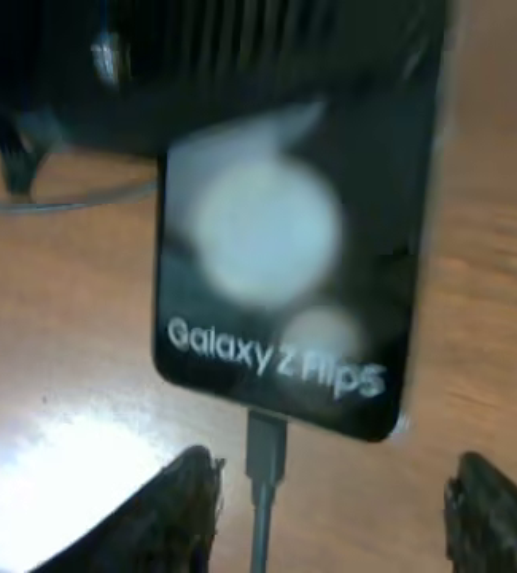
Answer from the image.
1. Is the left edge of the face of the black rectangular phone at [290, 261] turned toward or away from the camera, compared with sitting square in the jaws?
Away
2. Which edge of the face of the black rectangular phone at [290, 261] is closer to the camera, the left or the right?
Right
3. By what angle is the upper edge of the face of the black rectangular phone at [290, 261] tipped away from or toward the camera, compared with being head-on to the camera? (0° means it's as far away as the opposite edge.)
Toward by 5°
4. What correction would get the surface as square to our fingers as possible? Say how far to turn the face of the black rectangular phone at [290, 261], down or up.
Turn it down by 17°
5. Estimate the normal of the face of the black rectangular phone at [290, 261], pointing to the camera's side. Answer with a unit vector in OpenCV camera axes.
x=-0.50, y=0.12, z=-0.86
